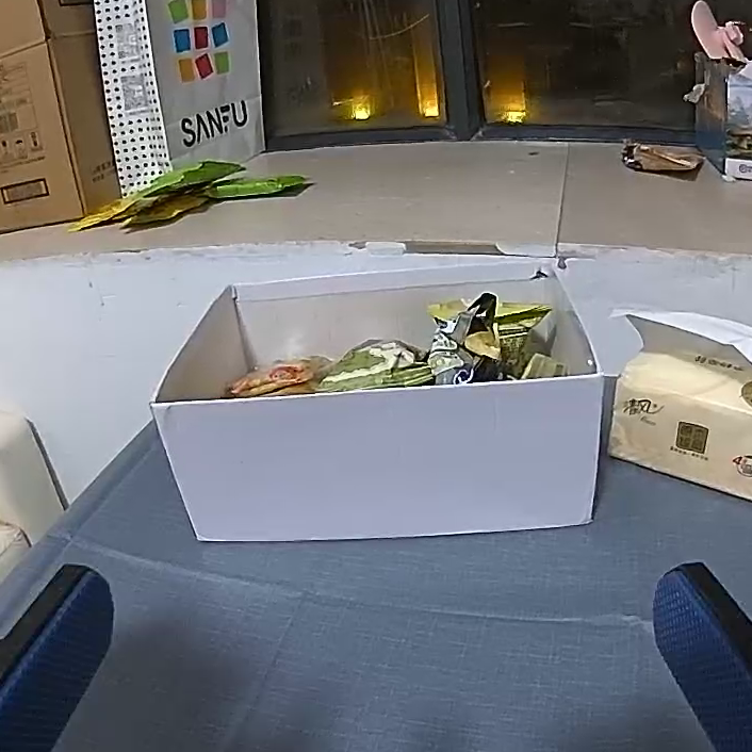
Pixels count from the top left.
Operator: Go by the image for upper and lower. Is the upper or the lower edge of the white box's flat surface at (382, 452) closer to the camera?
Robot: Upper
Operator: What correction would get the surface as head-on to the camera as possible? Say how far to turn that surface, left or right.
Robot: Turn it right by 3 deg
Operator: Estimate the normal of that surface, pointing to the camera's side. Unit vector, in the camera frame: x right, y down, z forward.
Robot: (-0.05, 0.50, -0.86)
